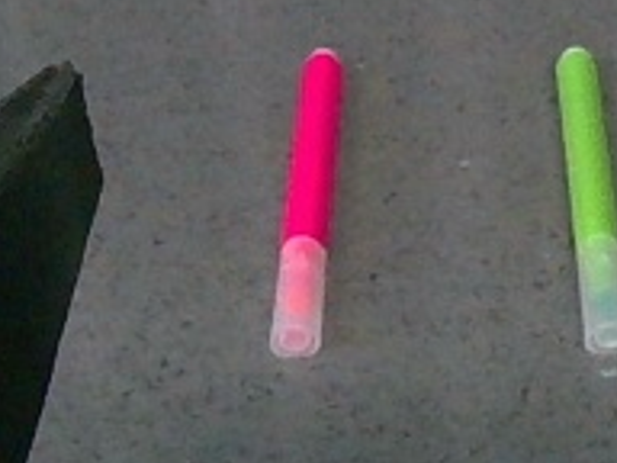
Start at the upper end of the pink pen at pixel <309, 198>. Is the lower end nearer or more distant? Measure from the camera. Nearer
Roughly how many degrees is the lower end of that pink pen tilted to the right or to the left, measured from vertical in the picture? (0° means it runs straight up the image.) 6 degrees left
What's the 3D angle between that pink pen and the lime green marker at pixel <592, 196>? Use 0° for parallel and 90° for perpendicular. 1 degree
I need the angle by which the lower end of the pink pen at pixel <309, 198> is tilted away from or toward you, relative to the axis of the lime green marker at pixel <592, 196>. 0 degrees
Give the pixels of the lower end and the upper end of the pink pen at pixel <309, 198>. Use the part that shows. <293, 356> and <324, 49>
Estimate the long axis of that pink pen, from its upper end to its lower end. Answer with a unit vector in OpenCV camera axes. [-0.06, 0.74, -0.67]
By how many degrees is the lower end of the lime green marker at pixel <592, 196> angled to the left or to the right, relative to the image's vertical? 7 degrees right
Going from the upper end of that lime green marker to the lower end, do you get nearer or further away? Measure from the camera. Nearer
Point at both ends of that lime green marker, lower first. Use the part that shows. <611, 353> and <574, 49>
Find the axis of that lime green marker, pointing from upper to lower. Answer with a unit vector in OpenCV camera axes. [-0.08, 0.74, -0.67]
